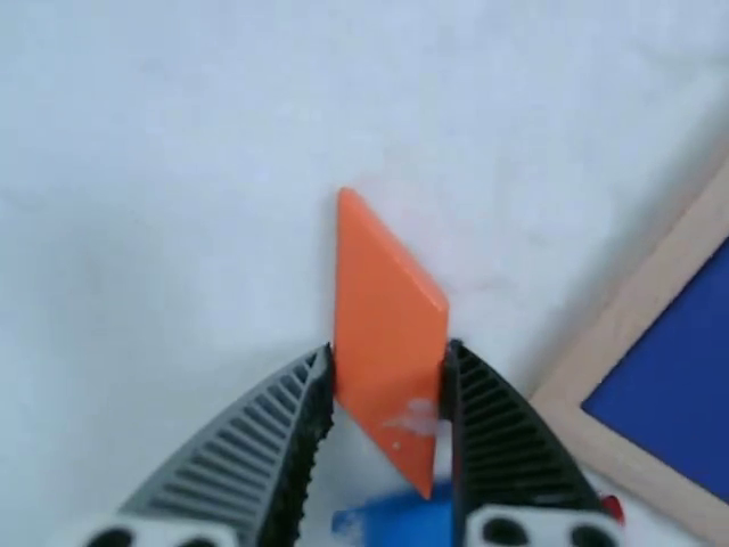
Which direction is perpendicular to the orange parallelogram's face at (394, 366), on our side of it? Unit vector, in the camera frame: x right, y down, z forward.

x=-0.23, y=0.27, z=-0.94

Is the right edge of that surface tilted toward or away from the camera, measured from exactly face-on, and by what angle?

11 deg toward the camera

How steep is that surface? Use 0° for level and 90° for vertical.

6 deg

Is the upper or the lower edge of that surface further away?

the lower edge

